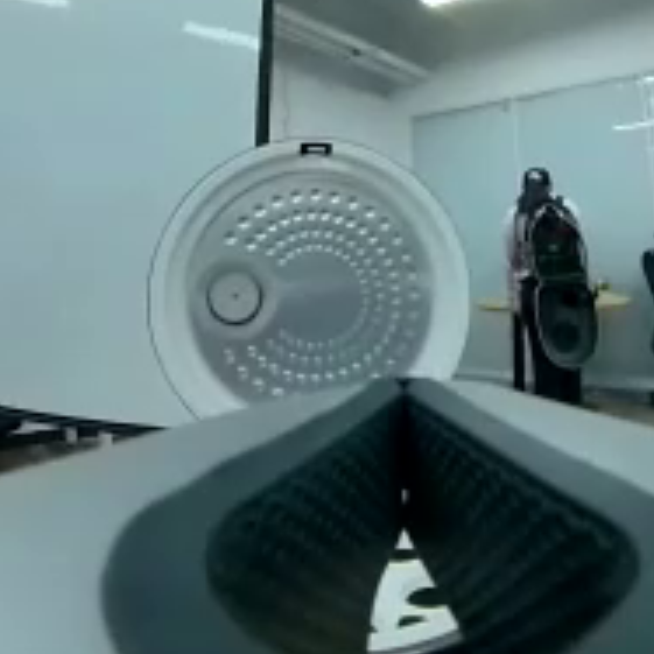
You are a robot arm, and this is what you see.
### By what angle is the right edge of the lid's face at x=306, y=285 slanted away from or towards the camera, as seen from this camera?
Away from the camera by 7°

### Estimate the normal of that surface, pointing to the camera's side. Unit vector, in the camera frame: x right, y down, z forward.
(0.17, 0.07, -0.98)

